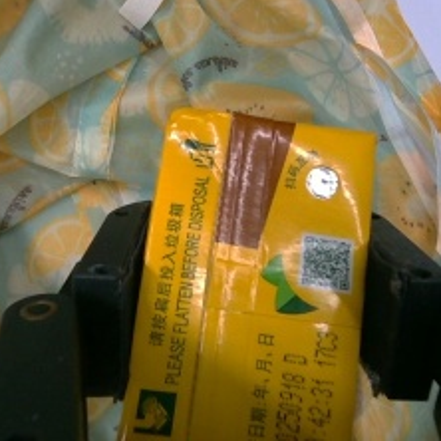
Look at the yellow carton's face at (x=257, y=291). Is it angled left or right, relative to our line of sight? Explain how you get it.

Normal (right, down, forward): [0.10, -0.14, -0.99]
Result: Right

